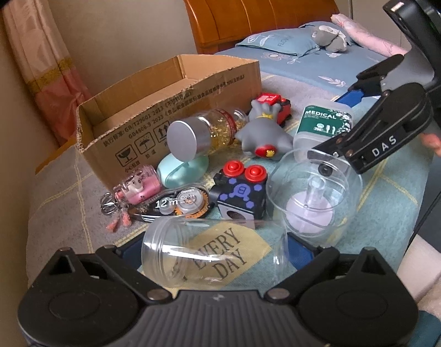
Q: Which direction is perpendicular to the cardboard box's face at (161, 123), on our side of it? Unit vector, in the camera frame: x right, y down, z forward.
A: x=0.63, y=0.47, z=-0.62
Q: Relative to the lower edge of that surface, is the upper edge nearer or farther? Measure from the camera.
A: Nearer.
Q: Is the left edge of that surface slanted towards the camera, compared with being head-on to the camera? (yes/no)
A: Yes.
